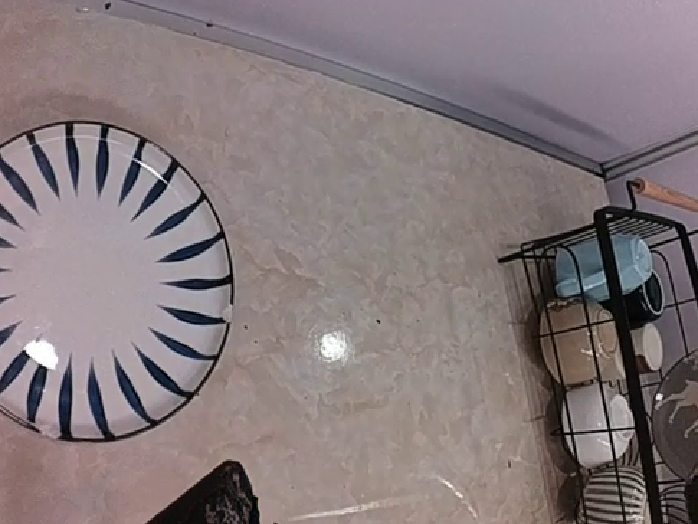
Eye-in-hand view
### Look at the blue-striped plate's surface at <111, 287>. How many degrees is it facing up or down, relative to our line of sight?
Up by 12 degrees

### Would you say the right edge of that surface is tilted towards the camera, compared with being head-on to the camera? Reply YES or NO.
NO

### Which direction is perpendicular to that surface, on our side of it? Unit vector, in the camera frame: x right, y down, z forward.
x=0.56, y=-0.25, z=-0.79

